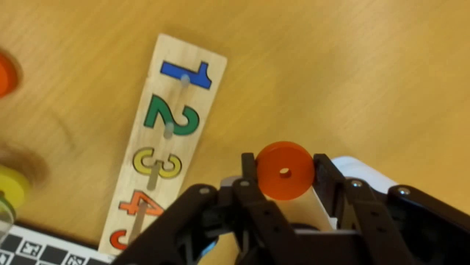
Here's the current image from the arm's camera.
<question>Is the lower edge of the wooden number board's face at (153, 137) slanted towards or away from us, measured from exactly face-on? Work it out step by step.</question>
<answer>Normal (right, down, forward): (0.16, 0.39, -0.91)
Result: away from us</answer>
